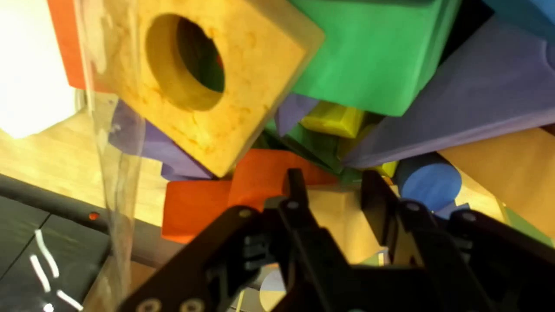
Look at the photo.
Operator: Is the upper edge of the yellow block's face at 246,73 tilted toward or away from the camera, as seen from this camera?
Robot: toward
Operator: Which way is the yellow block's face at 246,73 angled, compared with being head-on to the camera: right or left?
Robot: left
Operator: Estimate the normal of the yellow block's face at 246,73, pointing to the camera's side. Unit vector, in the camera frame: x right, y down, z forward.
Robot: (-0.39, 0.53, -0.75)
